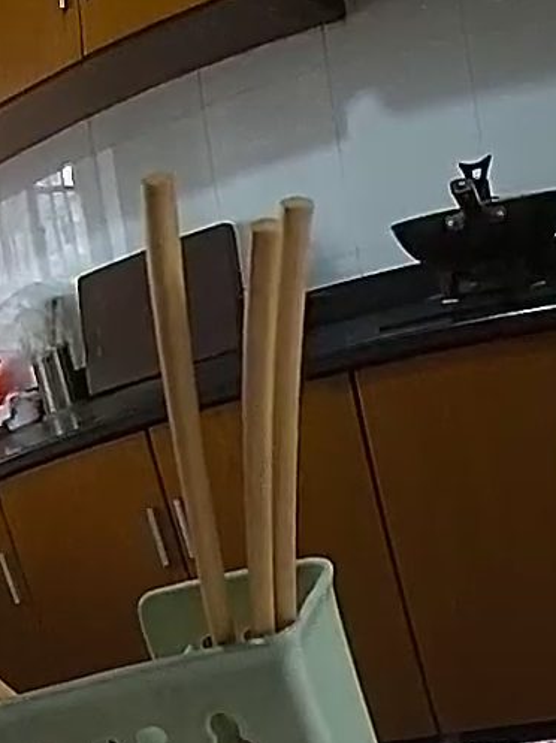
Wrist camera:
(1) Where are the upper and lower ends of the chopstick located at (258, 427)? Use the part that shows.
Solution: (268, 218) and (263, 637)
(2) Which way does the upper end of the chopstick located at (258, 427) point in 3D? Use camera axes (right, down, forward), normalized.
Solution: x=0.00, y=-0.87, z=-0.48
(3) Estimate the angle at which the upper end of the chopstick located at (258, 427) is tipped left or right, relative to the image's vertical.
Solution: Right by 1°.
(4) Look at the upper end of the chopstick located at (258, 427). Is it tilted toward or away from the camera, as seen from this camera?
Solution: Toward the camera.
